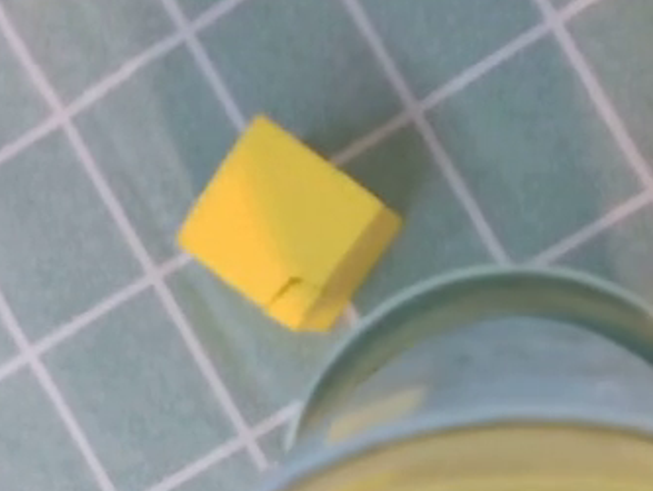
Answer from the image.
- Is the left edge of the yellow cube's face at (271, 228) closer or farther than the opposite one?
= Farther
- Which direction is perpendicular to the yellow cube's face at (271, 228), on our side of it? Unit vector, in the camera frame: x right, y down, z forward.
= [-0.19, -0.05, -0.98]
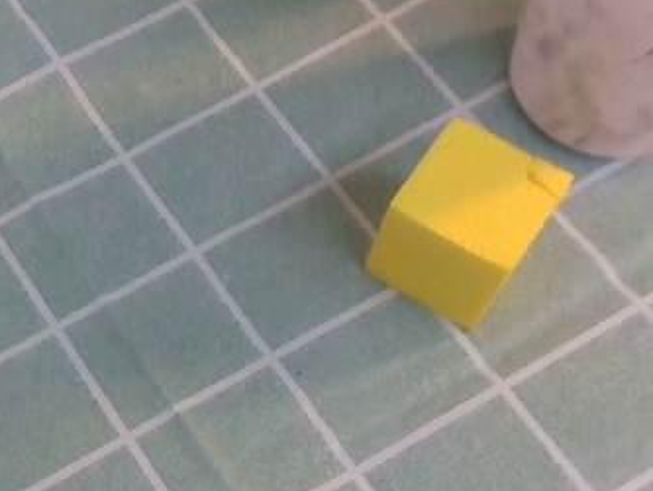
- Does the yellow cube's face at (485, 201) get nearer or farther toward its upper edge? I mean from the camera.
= Farther
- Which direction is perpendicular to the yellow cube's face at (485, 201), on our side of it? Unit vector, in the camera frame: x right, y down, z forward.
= [0.16, -0.50, -0.85]
